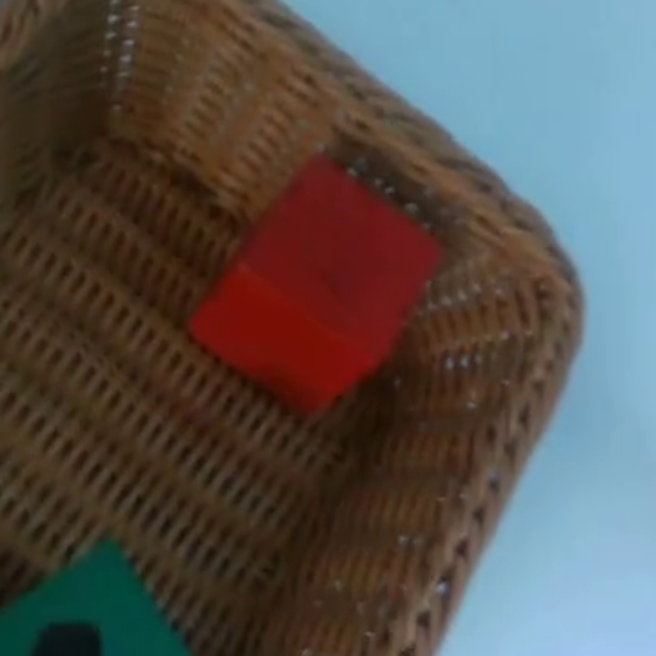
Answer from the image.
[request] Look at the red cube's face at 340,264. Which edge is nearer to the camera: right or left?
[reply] Left
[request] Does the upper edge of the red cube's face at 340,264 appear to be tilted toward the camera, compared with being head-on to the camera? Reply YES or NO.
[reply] NO
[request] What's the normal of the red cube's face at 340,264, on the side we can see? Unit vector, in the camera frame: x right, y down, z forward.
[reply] [0.41, -0.37, -0.83]
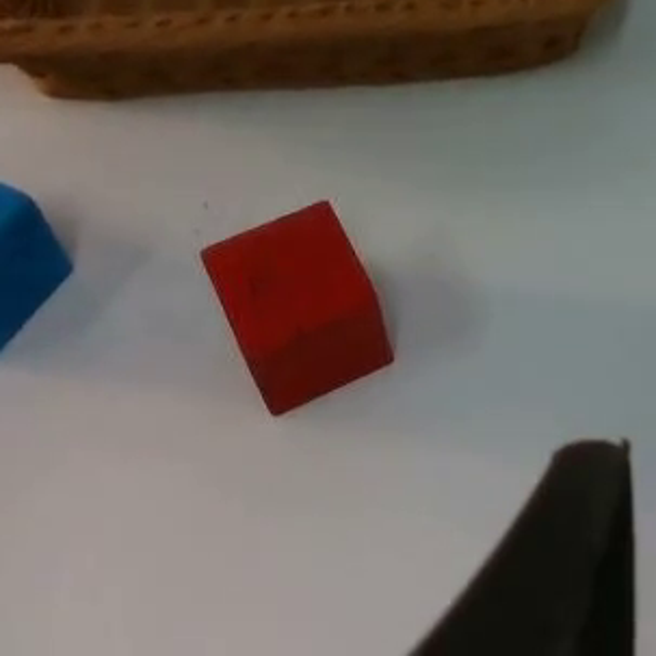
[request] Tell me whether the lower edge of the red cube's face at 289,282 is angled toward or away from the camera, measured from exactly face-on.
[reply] Toward
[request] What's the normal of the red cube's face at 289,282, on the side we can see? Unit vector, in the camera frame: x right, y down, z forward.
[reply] [-0.18, -0.53, -0.83]
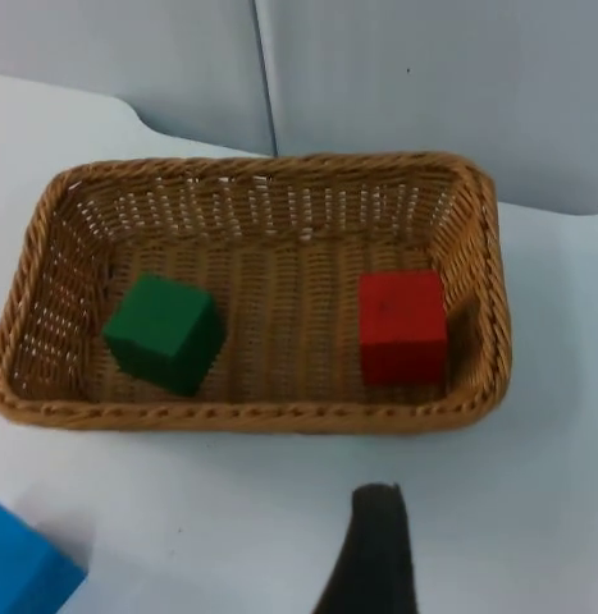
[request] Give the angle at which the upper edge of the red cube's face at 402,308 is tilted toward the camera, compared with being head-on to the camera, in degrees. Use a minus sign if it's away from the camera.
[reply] -35
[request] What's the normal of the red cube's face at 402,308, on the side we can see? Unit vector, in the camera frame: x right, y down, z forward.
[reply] [-0.11, -0.57, -0.81]
